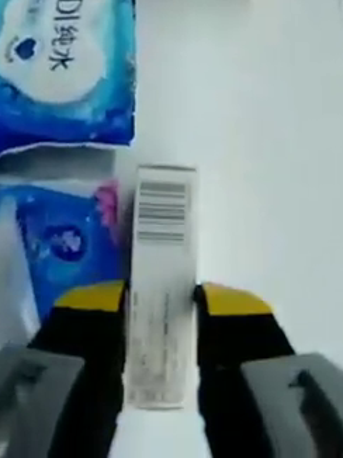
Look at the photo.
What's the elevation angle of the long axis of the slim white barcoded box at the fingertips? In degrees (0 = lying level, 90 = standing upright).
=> 14°
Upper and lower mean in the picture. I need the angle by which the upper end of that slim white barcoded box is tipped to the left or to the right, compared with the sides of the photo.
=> 1° to the right
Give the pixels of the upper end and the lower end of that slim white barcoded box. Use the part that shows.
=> (164, 167) and (159, 410)
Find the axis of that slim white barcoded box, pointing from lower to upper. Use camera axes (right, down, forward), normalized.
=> x=0.01, y=-0.97, z=0.24
